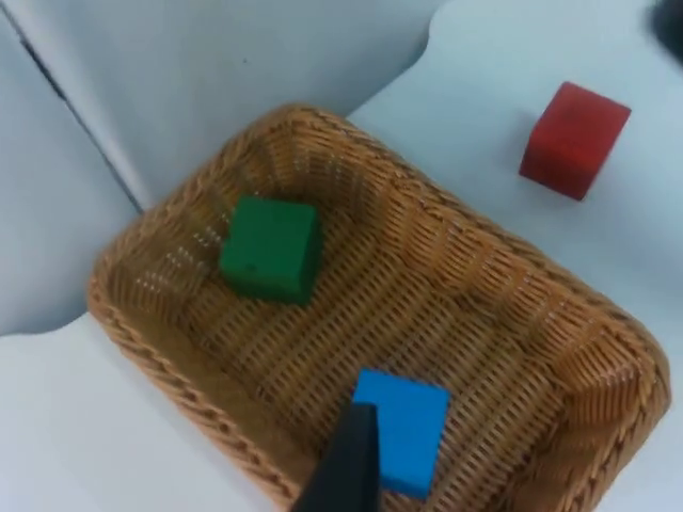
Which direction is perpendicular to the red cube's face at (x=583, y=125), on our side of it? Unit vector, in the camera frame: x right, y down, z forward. (-0.10, -0.40, -0.91)
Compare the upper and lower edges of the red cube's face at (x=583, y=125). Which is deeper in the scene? Upper
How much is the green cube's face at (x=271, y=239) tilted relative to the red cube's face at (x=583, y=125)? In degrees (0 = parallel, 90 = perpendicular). 1°
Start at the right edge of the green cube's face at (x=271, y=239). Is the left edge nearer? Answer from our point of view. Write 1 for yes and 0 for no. 0
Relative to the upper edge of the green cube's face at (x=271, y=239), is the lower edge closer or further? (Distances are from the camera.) Closer
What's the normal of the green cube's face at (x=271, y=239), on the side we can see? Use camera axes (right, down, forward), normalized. (-0.09, -0.41, -0.91)
